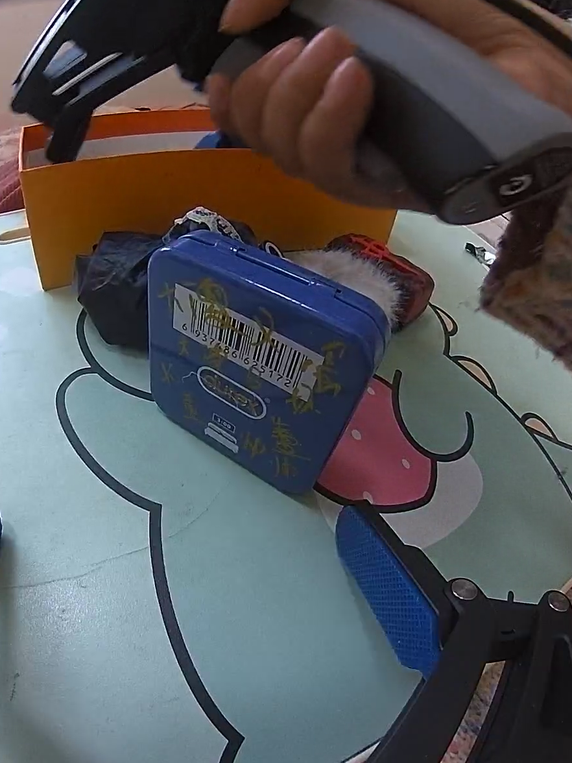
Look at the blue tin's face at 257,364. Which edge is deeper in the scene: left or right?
left

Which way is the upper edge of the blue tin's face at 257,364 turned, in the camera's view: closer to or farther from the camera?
closer

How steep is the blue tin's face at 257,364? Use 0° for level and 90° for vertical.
88°

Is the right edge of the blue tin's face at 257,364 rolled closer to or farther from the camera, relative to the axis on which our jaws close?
closer

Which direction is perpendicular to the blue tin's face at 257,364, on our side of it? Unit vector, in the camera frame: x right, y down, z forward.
x=-0.44, y=0.52, z=-0.73

